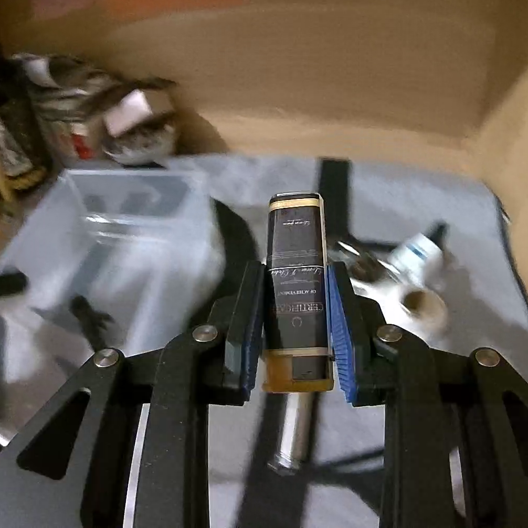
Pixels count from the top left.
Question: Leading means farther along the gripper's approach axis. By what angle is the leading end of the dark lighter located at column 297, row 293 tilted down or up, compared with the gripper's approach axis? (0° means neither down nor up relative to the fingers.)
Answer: Up by 44°.

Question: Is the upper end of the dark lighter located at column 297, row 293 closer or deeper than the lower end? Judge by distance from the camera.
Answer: Deeper.

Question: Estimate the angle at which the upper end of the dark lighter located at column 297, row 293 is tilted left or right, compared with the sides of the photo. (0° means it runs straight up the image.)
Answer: Right by 1°.

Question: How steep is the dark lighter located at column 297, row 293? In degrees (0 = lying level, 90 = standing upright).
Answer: 20°.

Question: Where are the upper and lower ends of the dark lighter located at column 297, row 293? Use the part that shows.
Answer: column 299, row 192 and column 295, row 393

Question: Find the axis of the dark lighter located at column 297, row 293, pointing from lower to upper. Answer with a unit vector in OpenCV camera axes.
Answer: (0.06, -0.95, 0.32)

